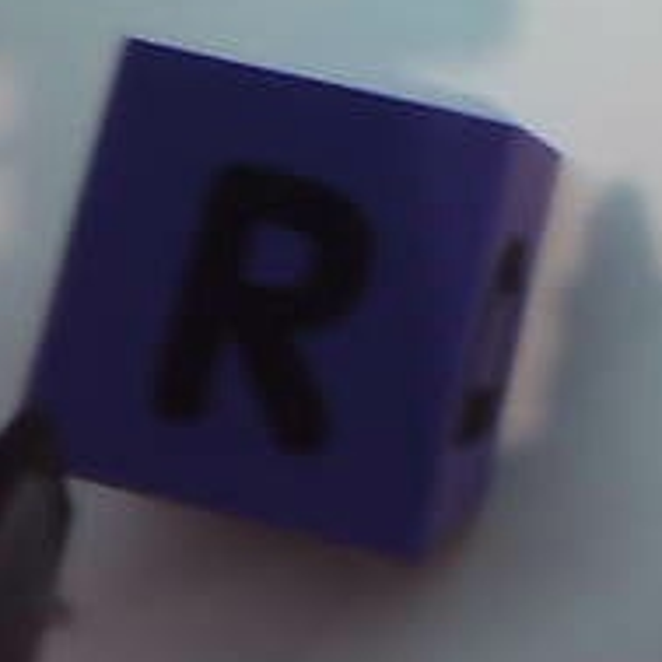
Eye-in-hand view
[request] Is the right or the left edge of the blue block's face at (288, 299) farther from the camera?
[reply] the left edge
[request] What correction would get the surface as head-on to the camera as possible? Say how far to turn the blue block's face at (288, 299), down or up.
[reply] turn it up by 2 degrees
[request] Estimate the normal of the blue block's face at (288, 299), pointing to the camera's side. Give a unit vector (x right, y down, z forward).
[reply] x=-0.24, y=0.05, z=-0.97
